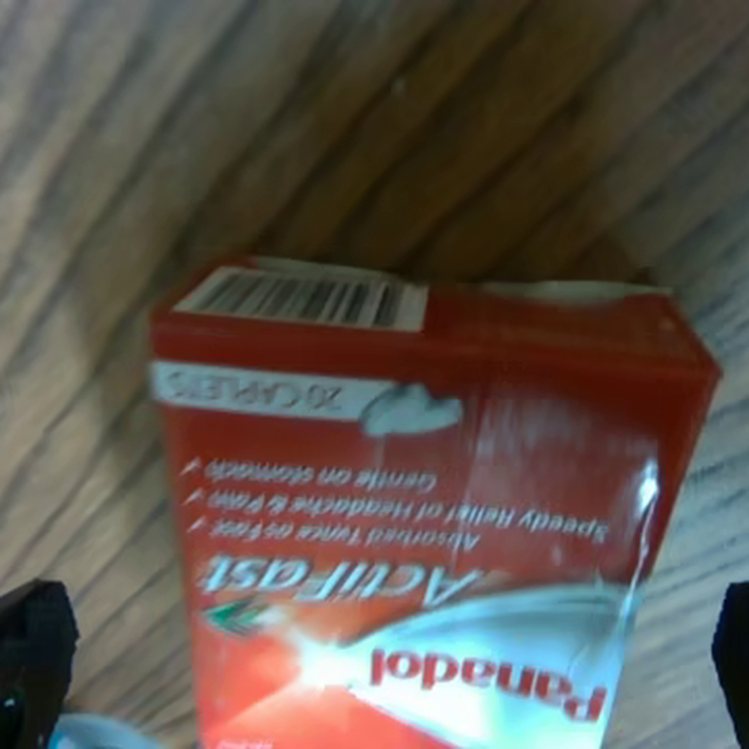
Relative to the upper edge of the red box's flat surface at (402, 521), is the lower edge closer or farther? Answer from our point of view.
farther
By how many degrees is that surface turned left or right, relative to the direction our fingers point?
5 degrees left
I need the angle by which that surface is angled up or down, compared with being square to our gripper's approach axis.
3 degrees down
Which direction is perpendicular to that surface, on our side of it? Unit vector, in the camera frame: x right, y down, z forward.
x=-0.11, y=0.47, z=-0.88
